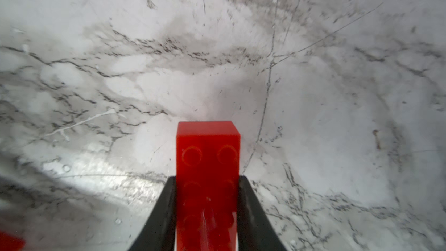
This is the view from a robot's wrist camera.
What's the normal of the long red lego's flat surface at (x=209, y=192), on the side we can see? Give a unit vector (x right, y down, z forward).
(0.14, 0.27, -0.95)

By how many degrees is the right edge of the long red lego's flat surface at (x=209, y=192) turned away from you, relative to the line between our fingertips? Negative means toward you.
4

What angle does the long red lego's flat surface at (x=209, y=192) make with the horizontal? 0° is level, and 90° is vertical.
3°

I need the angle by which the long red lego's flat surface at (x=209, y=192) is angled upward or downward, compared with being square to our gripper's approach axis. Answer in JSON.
{"direction": "up", "degrees": 22}

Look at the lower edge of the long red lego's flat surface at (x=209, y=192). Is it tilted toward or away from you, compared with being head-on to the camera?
away

